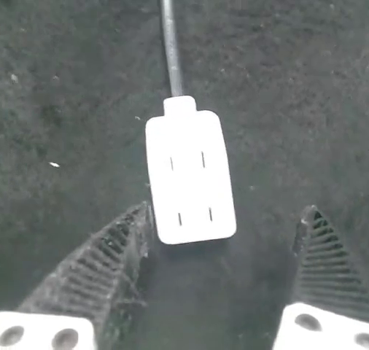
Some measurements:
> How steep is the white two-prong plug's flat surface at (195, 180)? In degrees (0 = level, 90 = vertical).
6 deg
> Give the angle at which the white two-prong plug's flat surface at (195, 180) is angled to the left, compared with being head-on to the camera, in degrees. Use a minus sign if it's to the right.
-2
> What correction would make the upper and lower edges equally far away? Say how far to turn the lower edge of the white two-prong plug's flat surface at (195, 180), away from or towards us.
0 deg
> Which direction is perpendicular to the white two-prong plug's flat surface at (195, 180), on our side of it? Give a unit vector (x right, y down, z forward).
[-0.01, -0.02, -1.00]
